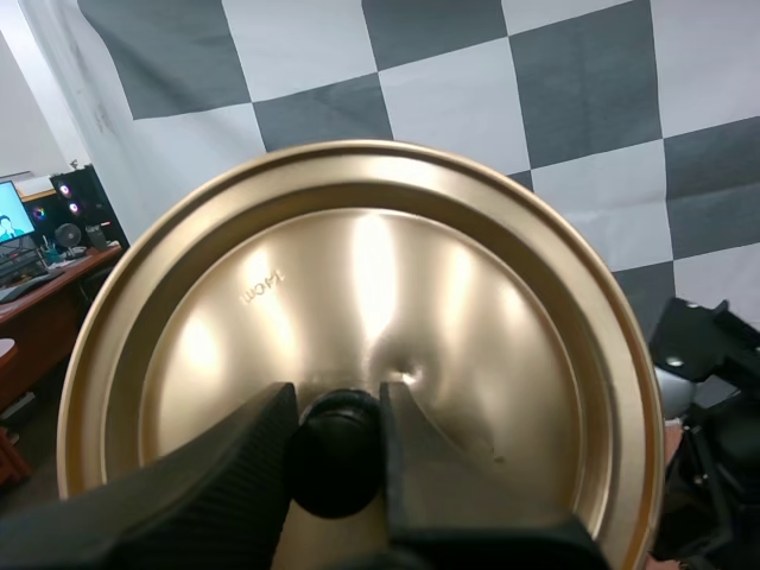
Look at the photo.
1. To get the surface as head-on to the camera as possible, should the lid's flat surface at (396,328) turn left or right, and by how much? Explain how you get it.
Normal (right, down, forward): x=-0.05, y=-0.10, z=-0.99
Result: turn it right by 1°
